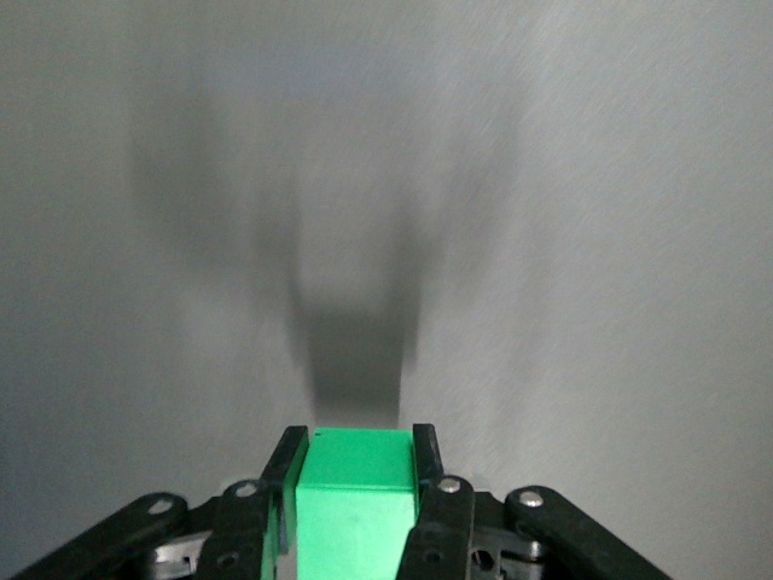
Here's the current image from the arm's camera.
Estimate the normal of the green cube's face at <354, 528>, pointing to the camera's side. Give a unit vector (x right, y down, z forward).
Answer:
x=-0.12, y=0.11, z=-0.99
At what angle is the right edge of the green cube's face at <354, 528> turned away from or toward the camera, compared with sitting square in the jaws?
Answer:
6° toward the camera.
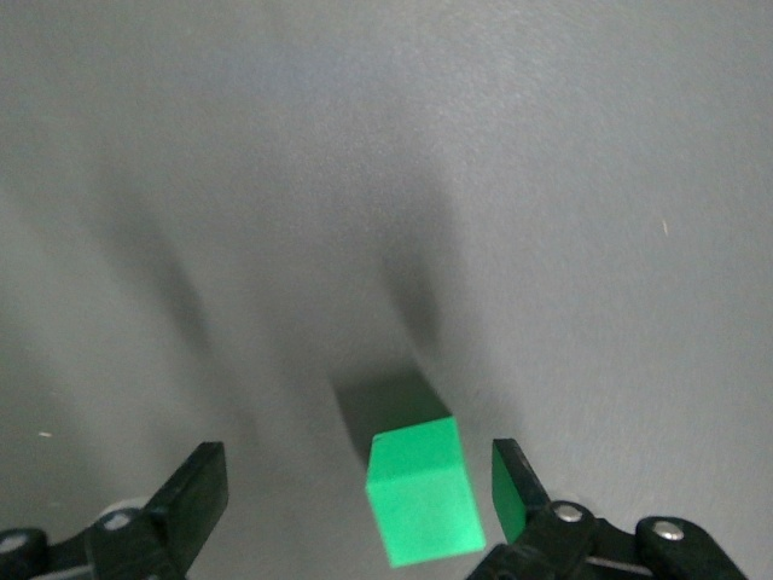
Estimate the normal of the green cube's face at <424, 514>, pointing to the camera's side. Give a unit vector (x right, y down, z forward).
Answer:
x=0.00, y=0.18, z=-0.98
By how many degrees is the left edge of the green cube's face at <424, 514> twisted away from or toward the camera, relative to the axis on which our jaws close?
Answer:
0°.
